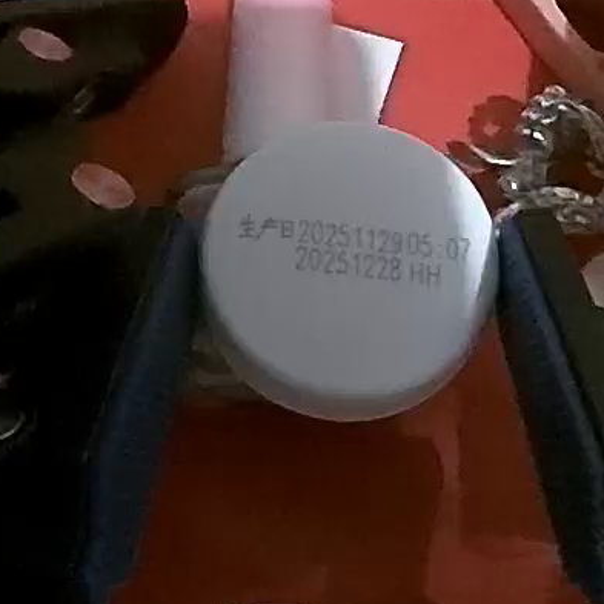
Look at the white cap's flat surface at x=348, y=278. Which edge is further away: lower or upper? Upper
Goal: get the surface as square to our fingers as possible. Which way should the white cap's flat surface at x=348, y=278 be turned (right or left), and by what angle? Turn it right by 2 degrees
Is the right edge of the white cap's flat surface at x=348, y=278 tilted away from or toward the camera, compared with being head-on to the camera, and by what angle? Toward by 1 degree
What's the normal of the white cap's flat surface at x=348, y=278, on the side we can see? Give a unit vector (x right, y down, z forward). [-0.06, -0.19, -0.98]
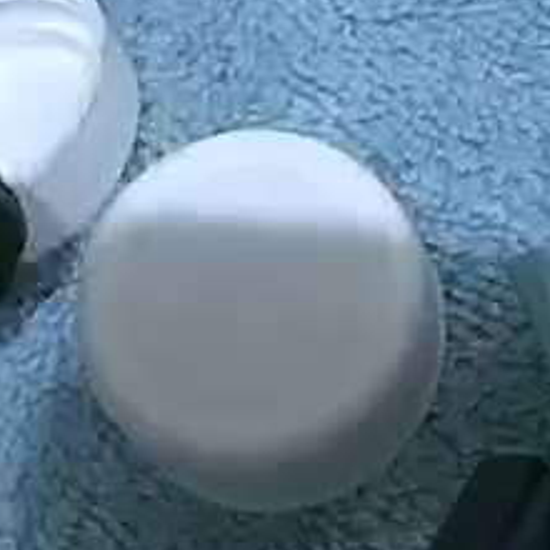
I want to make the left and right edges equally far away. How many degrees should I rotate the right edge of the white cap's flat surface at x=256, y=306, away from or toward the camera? Turn it away from the camera by 15 degrees
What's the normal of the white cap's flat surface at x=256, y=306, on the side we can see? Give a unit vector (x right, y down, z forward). [-0.23, -0.39, -0.89]
